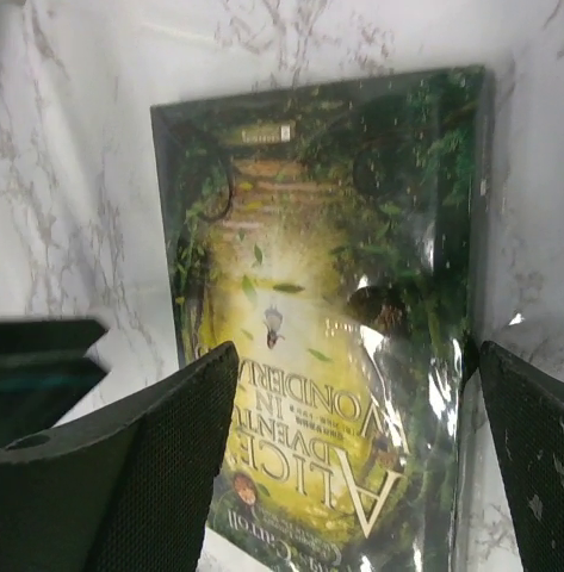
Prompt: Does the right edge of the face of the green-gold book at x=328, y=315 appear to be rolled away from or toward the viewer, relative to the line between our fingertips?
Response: Toward

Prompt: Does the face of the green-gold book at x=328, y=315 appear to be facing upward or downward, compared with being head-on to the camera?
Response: Down

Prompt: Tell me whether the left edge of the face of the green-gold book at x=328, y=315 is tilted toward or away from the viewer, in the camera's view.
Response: Away

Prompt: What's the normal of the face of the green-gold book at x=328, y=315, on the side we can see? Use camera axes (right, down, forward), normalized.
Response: x=-0.69, y=0.21, z=-0.69

